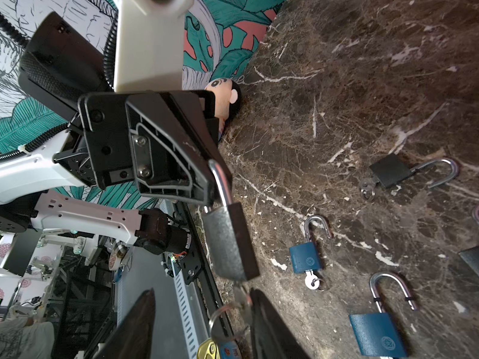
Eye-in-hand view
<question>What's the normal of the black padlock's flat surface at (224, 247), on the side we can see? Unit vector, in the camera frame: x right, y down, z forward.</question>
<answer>x=-0.71, y=0.11, z=-0.69</answer>
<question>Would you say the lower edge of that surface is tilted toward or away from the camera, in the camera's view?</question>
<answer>Away from the camera</answer>
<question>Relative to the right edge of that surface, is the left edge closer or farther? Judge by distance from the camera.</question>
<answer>Farther</answer>
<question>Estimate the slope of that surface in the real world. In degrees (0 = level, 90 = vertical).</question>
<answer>28 degrees</answer>
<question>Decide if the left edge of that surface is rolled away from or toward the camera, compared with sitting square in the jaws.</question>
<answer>Away from the camera</answer>
